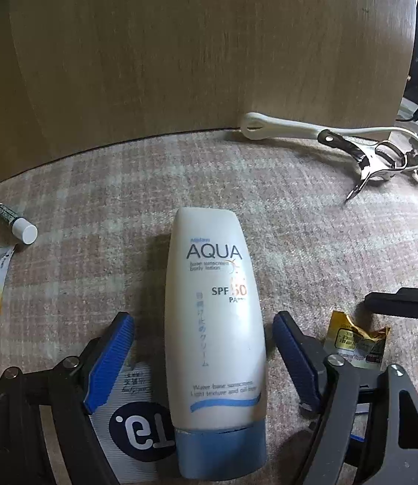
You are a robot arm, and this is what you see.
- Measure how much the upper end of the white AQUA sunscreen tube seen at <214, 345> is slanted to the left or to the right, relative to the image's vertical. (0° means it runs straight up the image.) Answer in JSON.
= {"direction": "left", "degrees": 6}
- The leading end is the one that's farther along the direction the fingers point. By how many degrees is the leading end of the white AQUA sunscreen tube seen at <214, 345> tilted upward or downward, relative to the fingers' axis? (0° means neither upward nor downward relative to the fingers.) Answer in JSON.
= {"direction": "up", "degrees": 48}
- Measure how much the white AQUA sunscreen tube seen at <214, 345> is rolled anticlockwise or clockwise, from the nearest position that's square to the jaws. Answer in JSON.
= {"direction": "anticlockwise", "degrees": 7}
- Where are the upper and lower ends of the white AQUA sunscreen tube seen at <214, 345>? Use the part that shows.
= <200, 206> and <228, 479>
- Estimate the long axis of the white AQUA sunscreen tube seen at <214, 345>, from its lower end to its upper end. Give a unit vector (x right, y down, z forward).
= [-0.10, -0.86, 0.49]
